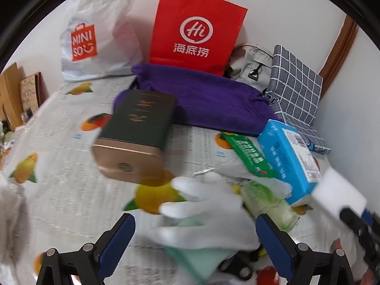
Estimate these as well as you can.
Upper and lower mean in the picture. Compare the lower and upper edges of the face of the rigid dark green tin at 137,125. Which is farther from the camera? Upper.
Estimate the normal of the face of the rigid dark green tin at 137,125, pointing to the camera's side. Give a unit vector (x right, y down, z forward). (0.22, -0.67, -0.71)
